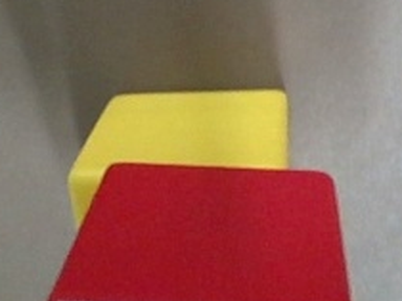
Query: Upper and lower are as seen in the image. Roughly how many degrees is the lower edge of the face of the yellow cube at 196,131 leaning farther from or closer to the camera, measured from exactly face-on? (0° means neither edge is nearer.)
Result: closer by 64 deg
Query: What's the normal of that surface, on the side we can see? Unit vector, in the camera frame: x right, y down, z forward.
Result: [-0.05, -0.89, -0.46]
